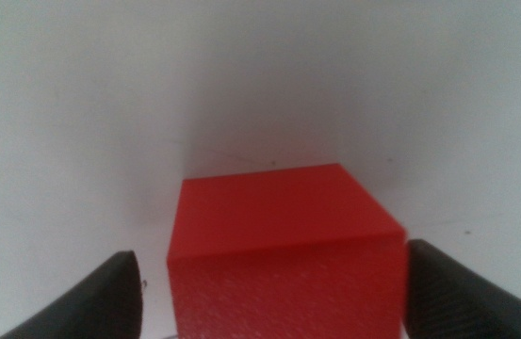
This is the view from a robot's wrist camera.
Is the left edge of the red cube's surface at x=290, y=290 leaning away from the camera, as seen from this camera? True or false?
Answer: false
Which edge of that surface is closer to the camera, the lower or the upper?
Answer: upper
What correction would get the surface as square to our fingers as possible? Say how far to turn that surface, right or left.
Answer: turn it left by 7 degrees
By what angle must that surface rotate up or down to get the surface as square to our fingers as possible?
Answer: turn it down by 8 degrees
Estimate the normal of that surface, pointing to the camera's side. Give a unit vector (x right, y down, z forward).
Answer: x=0.12, y=0.24, z=-0.96
